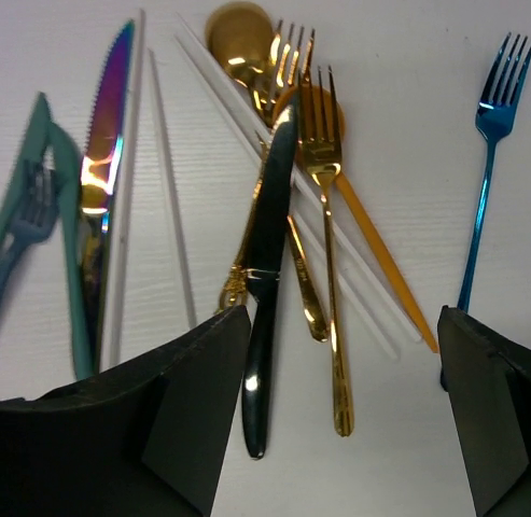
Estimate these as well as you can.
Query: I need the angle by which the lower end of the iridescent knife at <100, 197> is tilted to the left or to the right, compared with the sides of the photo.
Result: to the left by 5°
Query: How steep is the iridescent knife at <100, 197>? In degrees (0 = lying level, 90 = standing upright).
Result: 0°
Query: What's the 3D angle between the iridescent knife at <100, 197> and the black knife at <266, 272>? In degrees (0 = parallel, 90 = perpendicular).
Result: 4°
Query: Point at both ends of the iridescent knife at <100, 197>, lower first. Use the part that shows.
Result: <85, 371> and <118, 15>
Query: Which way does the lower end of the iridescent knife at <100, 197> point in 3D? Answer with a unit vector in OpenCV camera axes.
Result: [-0.09, 1.00, 0.02]
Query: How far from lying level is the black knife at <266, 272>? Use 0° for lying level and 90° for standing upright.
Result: 3°
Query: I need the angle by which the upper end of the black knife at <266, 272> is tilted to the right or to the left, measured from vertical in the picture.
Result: to the right by 5°
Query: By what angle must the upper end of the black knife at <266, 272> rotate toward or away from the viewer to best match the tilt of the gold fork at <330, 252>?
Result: 0°
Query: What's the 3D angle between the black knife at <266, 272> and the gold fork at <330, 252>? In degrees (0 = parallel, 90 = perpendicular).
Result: 11°
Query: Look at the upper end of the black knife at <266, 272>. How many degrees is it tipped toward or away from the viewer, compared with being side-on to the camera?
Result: toward the viewer by 8°
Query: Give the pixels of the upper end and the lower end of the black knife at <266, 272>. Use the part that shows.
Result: <282, 93> and <250, 458>
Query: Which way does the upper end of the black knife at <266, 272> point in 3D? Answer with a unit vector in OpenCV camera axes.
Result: [0.08, -0.99, -0.09]
